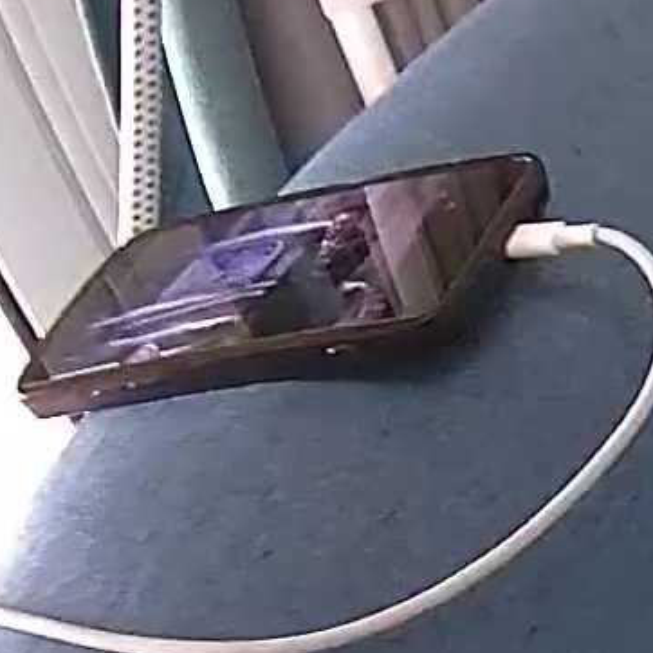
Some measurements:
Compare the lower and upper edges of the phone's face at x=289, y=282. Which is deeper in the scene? the upper edge
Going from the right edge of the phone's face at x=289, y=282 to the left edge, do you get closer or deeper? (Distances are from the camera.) deeper
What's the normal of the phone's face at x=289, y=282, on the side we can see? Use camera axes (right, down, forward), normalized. [-0.42, -0.77, -0.49]
